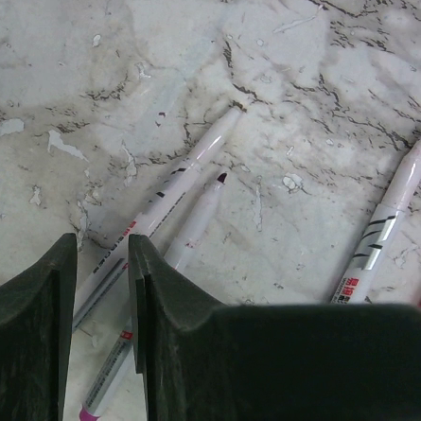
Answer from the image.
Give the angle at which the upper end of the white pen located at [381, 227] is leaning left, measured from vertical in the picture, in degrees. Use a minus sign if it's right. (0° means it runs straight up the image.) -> -24
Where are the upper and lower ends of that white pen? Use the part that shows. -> [420, 140] and [345, 308]
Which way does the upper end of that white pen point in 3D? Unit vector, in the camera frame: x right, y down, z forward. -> (0.35, -0.93, -0.09)
